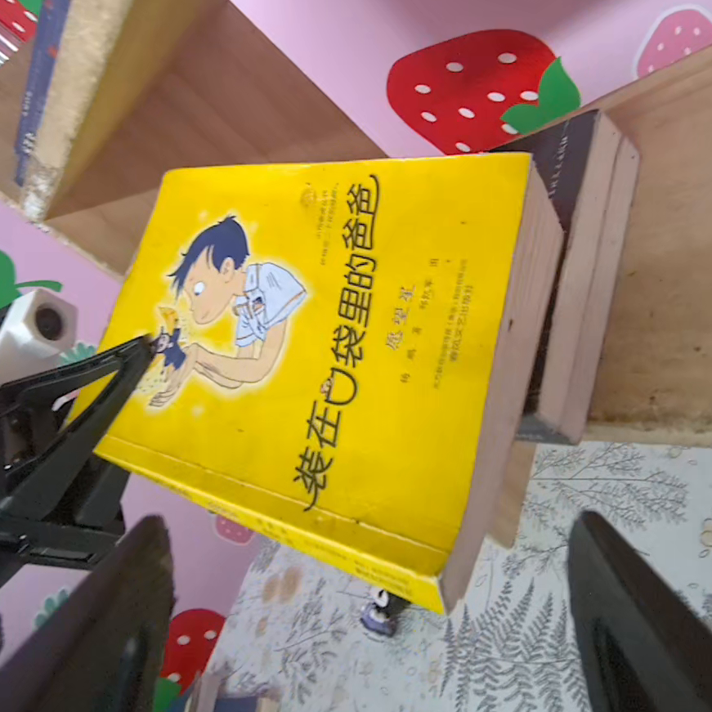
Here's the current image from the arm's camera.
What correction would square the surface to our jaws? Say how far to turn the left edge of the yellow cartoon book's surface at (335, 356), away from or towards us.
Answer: turn it towards us by 32 deg
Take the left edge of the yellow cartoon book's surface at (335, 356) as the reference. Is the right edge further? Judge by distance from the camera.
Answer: no
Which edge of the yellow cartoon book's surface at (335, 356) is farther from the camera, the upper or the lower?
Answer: upper
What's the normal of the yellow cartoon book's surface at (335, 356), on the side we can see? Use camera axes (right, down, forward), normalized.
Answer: (-0.54, -0.24, -0.80)
